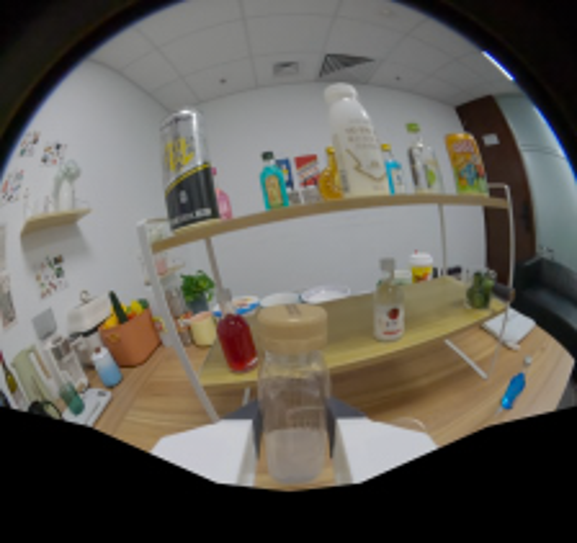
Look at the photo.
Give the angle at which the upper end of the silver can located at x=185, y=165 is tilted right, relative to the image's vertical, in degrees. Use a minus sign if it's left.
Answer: -8
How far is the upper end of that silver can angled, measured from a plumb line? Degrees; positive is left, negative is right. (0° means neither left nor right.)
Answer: 0
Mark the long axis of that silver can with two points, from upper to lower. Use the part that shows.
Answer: x=180, y=110 and x=195, y=223
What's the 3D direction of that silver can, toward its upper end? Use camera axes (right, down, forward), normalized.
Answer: (-0.19, -0.96, -0.22)
